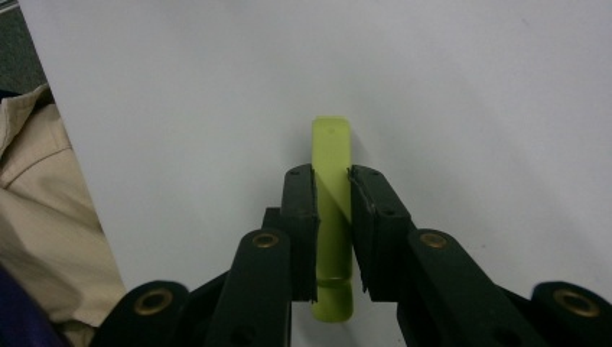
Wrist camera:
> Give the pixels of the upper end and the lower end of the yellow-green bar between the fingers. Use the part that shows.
(330, 116) and (335, 321)
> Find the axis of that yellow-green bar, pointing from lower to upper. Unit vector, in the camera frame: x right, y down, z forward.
(-0.01, -0.98, 0.21)
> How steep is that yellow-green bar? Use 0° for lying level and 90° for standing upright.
2°.
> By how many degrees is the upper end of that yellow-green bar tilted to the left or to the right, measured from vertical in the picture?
1° left.
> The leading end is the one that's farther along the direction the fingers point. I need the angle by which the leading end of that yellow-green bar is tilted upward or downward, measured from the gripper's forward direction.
60° up.
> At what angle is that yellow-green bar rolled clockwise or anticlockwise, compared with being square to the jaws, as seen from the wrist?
1° anticlockwise.
